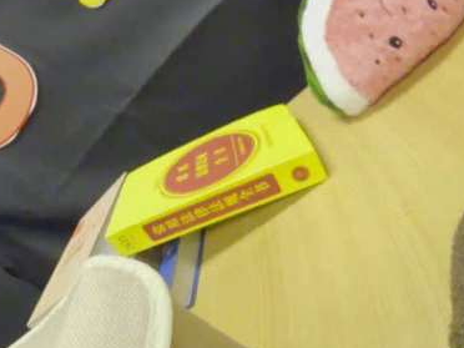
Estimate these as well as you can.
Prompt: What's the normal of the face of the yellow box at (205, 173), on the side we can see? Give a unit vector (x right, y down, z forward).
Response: x=-0.46, y=-0.74, z=-0.49

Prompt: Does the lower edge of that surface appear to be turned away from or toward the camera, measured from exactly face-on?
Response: toward the camera

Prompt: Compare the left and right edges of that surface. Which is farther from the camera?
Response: the left edge

